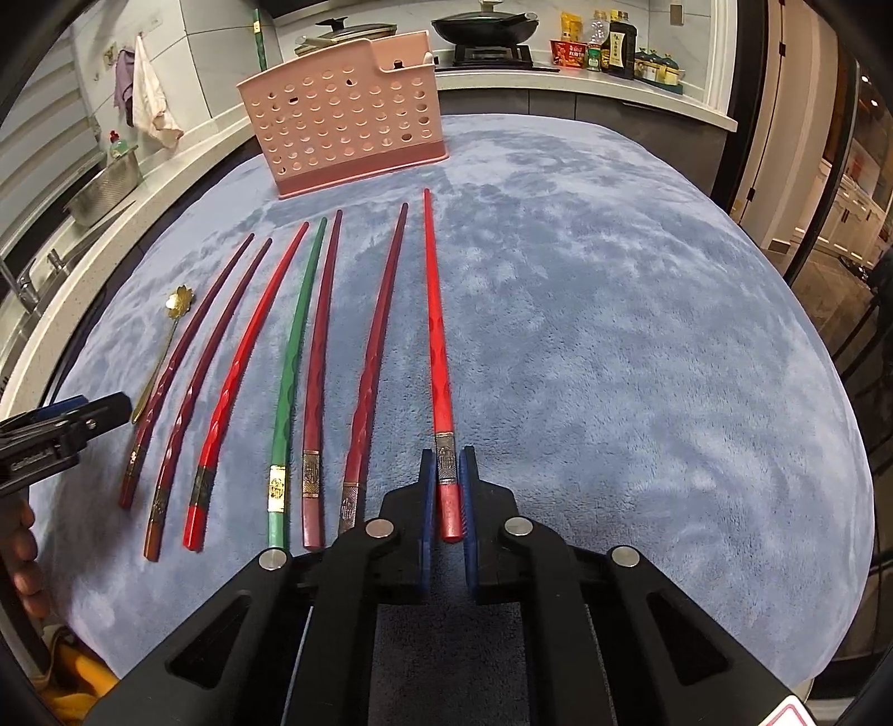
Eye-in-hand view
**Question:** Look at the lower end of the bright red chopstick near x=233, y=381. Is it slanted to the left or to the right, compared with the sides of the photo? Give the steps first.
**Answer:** Ends: lower x=192, y=550; upper x=307, y=222
Result: left

